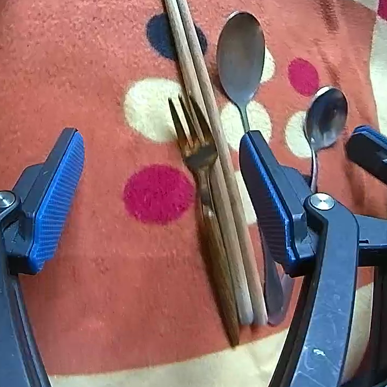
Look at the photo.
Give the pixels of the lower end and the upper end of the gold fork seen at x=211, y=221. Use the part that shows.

x=233, y=346 and x=186, y=94

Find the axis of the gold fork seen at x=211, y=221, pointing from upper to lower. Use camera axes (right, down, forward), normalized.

x=0.19, y=0.97, z=0.18

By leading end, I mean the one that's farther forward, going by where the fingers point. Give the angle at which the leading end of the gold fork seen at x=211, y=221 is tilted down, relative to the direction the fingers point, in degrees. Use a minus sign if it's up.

-61

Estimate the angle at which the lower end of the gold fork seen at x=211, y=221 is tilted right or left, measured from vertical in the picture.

Right by 11°

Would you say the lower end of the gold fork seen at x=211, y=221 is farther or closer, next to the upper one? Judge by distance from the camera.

Farther

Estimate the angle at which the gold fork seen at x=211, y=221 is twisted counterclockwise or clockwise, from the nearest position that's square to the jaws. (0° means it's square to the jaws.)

Counterclockwise by 13°

